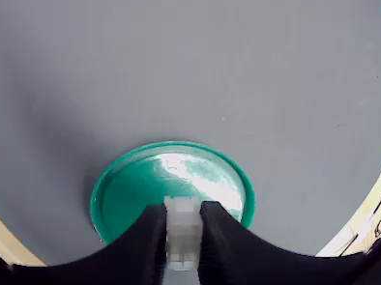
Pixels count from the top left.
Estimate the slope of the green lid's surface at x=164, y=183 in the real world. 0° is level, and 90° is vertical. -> 3 degrees
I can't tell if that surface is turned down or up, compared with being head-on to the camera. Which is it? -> Down
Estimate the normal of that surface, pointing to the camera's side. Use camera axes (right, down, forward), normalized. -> x=0.14, y=0.15, z=-0.98
